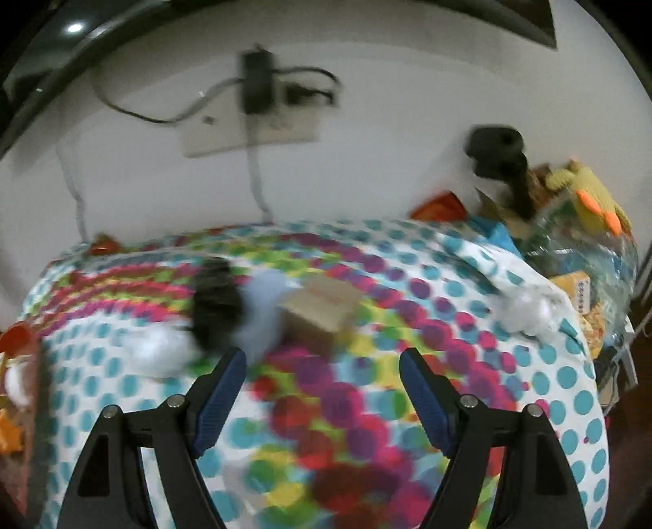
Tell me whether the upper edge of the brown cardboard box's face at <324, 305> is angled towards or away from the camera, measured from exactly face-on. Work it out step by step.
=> Normal (right, down, forward): x=-0.01, y=-0.77, z=-0.64
Result: Away from the camera.
